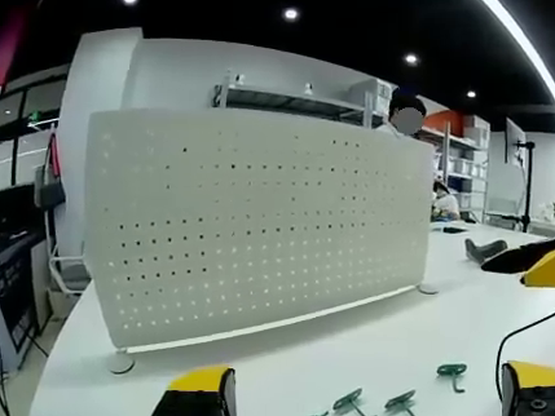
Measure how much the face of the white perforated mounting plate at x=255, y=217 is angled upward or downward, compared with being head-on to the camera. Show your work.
Normal (right, down, forward): (0.35, 0.10, -0.93)
Result: 8 degrees down
